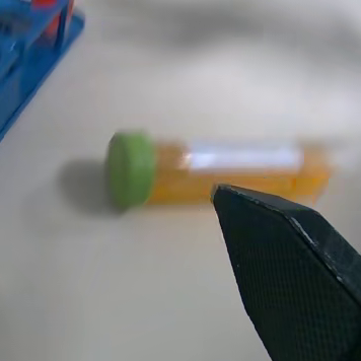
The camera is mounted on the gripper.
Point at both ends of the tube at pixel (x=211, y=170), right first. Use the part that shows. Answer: (x=337, y=166) and (x=107, y=173)
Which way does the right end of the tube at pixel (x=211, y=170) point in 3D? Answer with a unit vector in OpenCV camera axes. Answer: [0.87, -0.04, 0.49]
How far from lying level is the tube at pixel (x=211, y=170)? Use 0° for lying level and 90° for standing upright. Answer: 2 degrees
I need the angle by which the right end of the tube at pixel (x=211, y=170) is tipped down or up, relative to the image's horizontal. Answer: up by 2 degrees
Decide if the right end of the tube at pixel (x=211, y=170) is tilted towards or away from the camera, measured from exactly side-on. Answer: away
